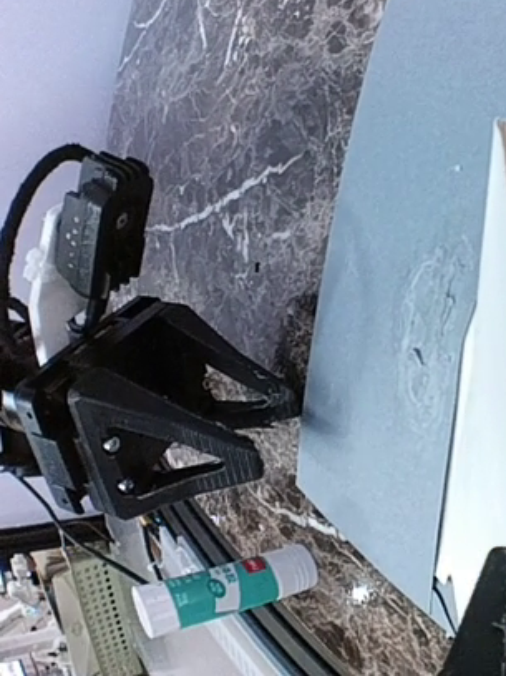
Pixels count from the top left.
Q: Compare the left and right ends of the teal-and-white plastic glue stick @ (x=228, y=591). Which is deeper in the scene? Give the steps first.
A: Ends: left (x=139, y=615); right (x=315, y=563)
Axis, right to left (right, down, forward): (-0.90, 0.05, -0.43)
Result: Right.
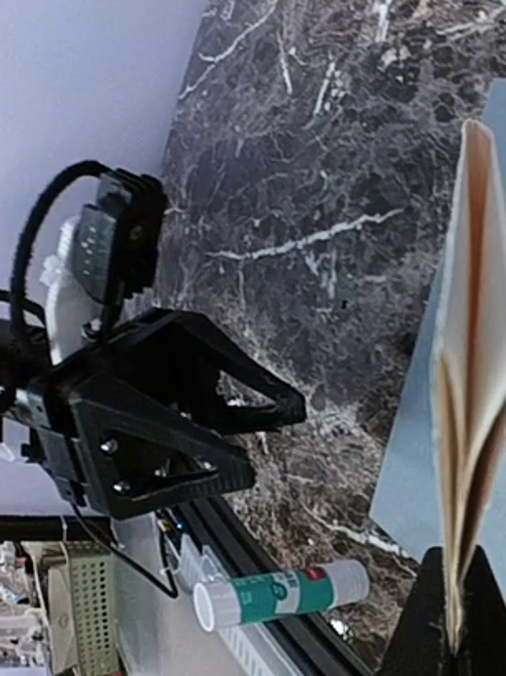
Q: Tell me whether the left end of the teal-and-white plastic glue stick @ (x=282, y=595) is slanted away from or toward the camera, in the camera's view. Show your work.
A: Ends: left (x=195, y=609); right (x=368, y=577)
Axis, right to left (right, down, forward): (-0.91, -0.07, -0.42)
Result: Toward.
